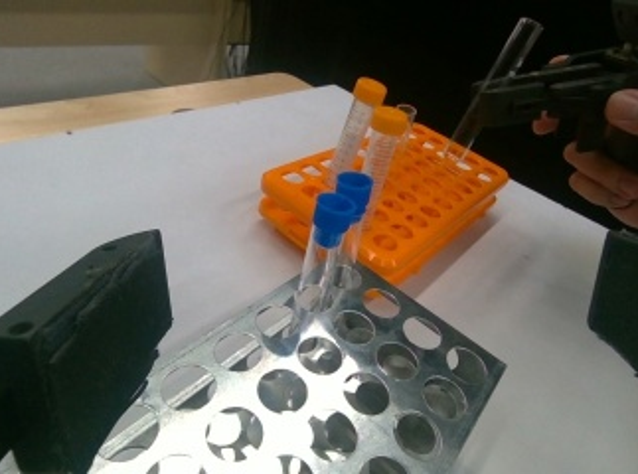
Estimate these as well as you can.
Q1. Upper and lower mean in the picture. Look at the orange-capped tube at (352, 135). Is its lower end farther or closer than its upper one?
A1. Farther

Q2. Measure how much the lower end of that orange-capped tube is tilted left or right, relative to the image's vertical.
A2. 23 deg left

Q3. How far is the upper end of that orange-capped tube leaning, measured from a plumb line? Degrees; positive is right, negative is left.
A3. 5

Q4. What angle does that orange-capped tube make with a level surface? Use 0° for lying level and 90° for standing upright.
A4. 85 deg

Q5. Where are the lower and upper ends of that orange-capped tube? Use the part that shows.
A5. (330, 187) and (374, 80)

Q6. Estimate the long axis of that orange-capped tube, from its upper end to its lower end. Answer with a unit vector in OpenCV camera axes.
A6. (-0.32, 0.73, 0.61)

